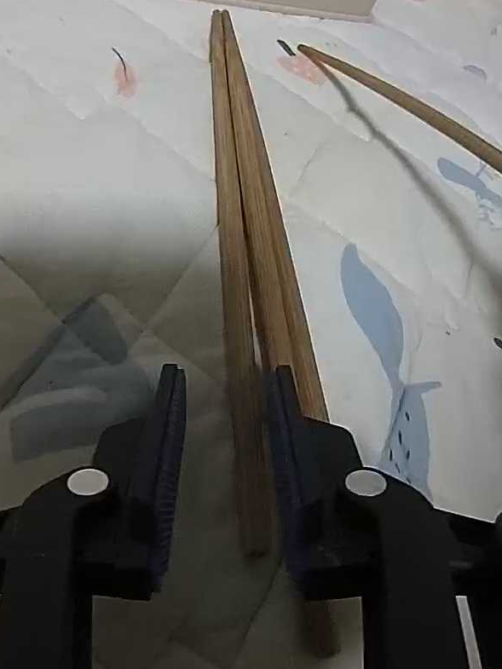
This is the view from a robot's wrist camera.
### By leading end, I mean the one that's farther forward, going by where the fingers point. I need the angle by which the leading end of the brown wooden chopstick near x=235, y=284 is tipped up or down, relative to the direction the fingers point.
39 deg up.

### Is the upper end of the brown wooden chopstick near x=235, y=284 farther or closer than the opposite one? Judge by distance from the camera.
Farther.

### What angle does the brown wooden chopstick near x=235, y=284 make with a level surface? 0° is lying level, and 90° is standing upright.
0 deg.

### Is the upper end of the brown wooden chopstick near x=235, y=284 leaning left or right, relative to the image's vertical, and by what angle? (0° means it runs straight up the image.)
4 deg left.

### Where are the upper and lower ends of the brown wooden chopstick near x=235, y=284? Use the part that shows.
x=214, y=12 and x=256, y=555

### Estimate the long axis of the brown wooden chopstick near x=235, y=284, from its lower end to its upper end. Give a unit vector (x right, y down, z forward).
(-0.08, -0.89, 0.45)

